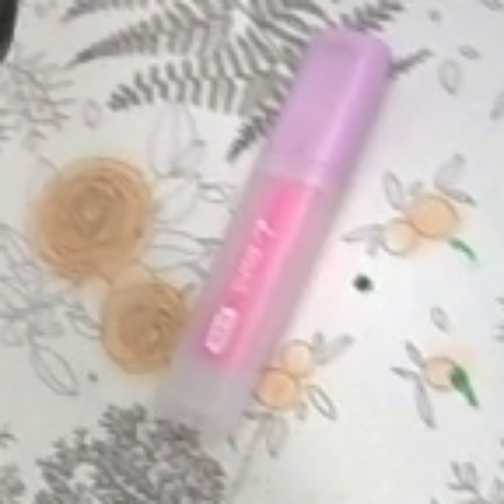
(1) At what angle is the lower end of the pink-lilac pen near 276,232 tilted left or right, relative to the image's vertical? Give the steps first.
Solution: Ends: lower 197,428; upper 358,29
Result: 22 degrees left
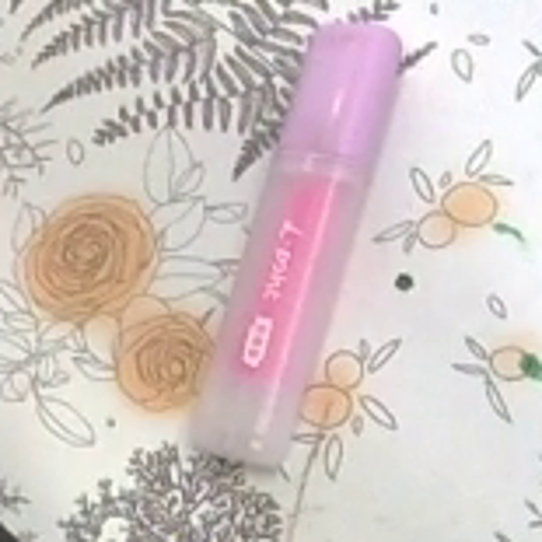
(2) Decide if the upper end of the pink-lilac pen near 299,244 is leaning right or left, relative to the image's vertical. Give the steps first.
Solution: Ends: upper 370,23; lower 230,459
Result: right
